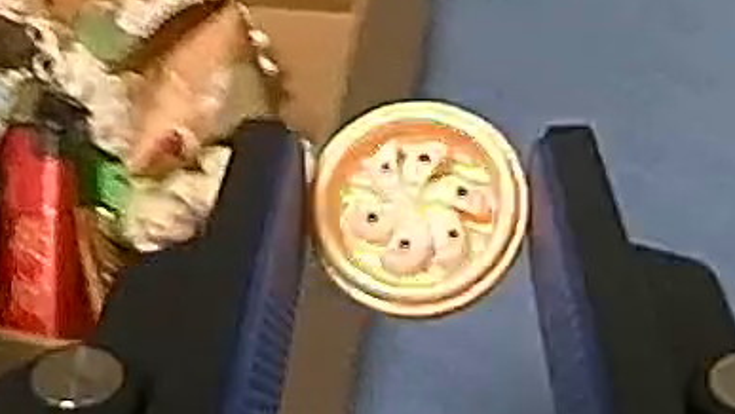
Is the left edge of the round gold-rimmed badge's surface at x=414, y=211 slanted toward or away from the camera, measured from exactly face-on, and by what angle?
away by 6 degrees
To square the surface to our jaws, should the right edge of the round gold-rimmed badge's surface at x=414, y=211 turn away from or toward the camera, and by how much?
turn it away from the camera by 7 degrees
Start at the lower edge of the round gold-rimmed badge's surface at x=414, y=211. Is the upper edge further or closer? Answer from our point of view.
further
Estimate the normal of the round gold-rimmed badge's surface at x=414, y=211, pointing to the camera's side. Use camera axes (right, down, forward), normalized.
(-0.14, -0.27, -0.95)
